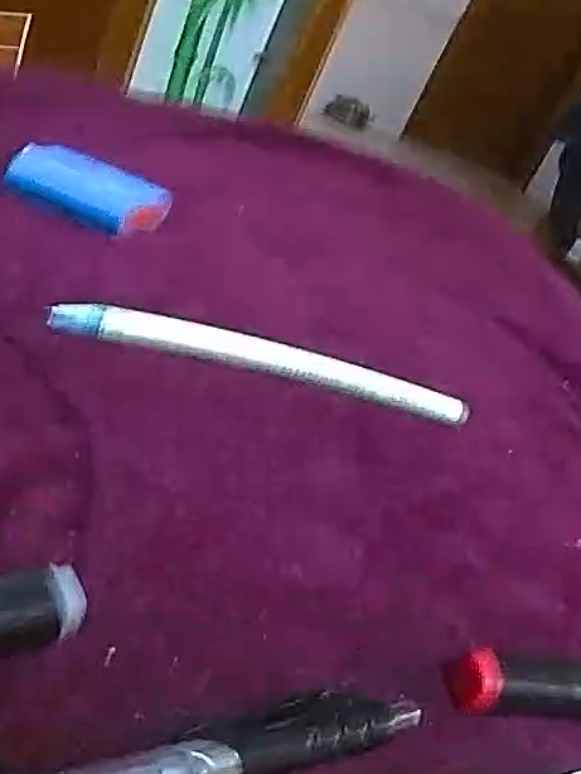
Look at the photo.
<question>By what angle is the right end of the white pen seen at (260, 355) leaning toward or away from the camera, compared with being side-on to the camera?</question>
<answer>15° away.</answer>
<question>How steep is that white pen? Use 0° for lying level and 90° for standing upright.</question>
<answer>0°.</answer>
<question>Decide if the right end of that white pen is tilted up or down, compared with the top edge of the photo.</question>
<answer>Down.</answer>
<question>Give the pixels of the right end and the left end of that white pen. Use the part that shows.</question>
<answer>(468, 419) and (47, 312)</answer>
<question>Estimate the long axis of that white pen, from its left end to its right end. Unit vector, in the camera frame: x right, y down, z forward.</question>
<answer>[0.93, 0.24, 0.29]</answer>
